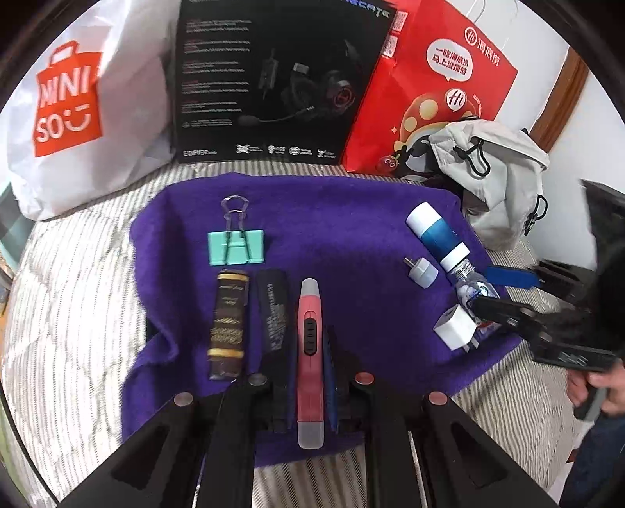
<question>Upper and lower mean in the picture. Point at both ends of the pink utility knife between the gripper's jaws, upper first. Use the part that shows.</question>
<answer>309,278 and 311,448</answer>
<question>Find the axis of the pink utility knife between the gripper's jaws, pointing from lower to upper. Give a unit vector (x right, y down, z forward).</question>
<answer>(-0.01, -0.81, 0.58)</answer>
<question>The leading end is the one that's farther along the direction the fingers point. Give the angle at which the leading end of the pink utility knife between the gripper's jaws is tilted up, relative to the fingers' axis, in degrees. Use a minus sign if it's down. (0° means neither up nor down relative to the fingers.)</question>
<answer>43</answer>
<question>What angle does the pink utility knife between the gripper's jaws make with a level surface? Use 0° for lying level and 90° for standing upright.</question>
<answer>0 degrees.</answer>
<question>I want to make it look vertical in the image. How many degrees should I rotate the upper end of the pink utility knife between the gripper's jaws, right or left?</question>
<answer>0 degrees.</answer>
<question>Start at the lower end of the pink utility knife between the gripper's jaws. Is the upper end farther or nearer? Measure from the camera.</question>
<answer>Farther.</answer>
